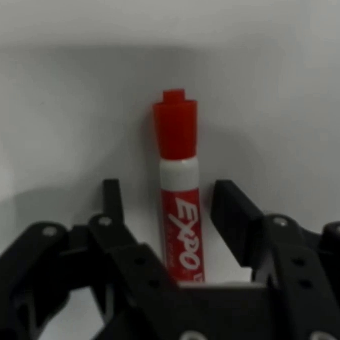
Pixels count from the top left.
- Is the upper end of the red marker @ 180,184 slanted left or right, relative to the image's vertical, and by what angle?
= Left by 3°
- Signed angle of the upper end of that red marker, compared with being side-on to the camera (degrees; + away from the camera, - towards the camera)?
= -18
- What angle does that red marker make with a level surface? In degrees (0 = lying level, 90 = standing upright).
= 0°
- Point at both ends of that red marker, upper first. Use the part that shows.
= 175,89 and 184,282
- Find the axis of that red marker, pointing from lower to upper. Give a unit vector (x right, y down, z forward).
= [-0.05, -0.97, -0.25]
